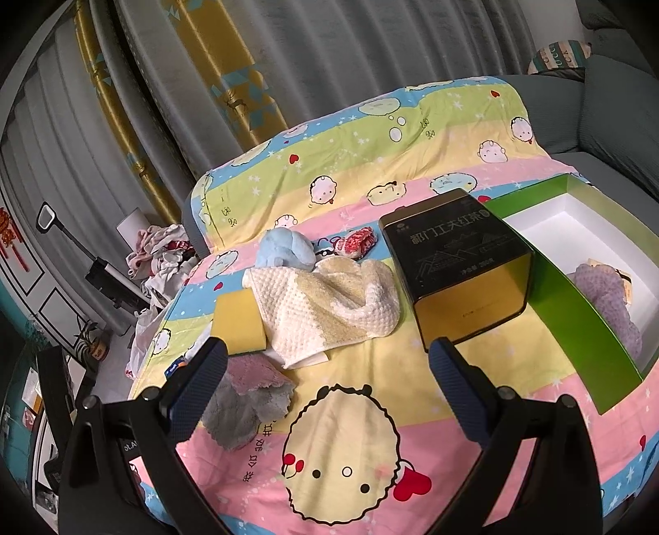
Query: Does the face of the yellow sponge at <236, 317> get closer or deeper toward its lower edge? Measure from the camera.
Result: Closer.
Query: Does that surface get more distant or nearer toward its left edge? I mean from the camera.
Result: More distant.
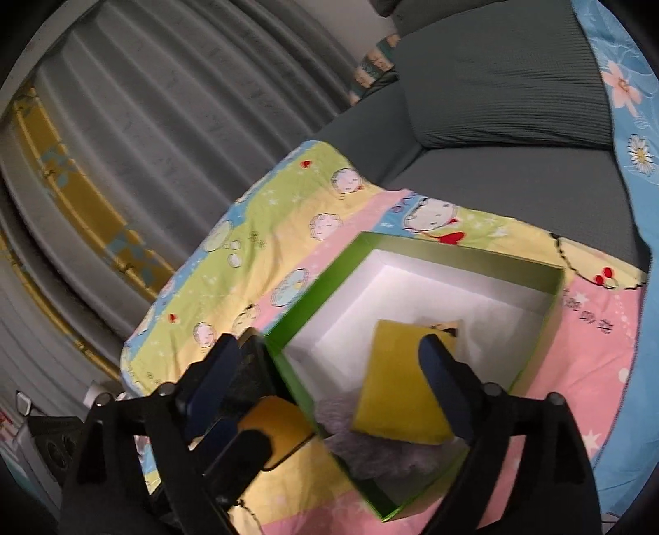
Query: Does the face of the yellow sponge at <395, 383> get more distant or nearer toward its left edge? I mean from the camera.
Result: More distant.
